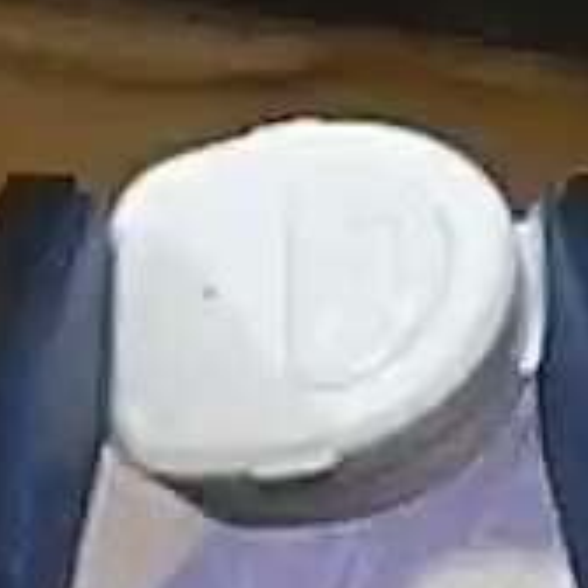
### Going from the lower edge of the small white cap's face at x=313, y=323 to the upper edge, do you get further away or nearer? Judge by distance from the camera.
further away

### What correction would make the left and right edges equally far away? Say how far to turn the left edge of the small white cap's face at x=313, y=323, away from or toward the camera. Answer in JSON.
{"turn": "toward", "degrees": 8}

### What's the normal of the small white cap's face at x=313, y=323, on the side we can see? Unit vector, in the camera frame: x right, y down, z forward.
(-0.13, -0.45, -0.88)

